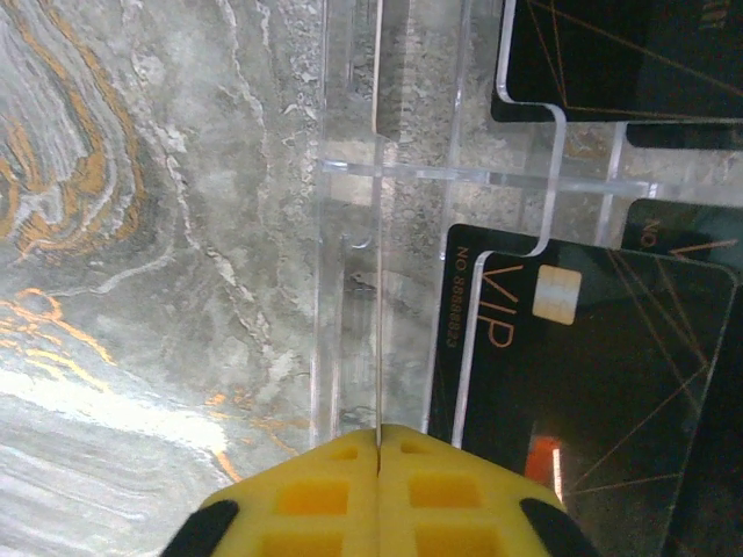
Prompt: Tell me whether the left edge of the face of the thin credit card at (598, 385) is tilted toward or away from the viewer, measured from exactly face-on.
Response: Away

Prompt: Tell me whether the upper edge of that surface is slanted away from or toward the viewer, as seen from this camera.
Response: Toward

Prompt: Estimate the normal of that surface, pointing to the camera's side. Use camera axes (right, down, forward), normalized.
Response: [-0.64, 0.15, -0.76]

